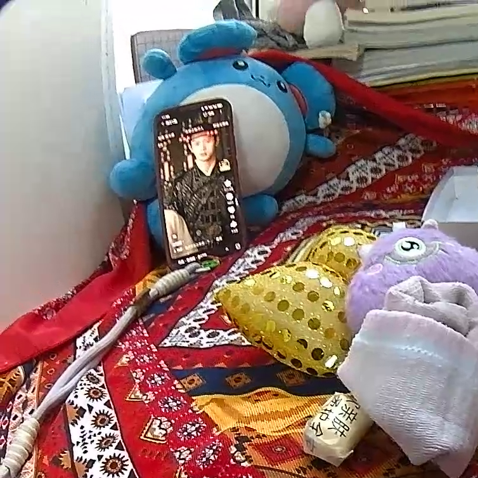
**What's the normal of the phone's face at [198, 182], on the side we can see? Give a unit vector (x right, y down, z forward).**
x=0.07, y=-0.18, z=-0.98

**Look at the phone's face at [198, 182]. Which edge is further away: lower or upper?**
The upper edge.

